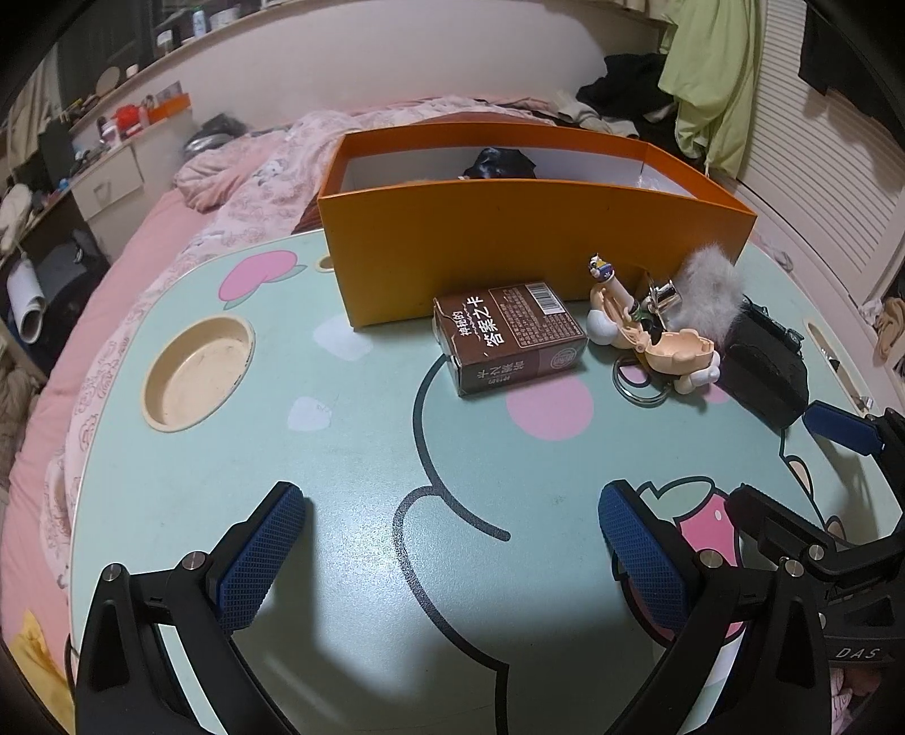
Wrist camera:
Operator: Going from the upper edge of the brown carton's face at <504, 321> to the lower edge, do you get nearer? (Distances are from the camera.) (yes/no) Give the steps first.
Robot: Normal (right, down, forward): x=0.02, y=-0.59, z=-0.81
Result: yes
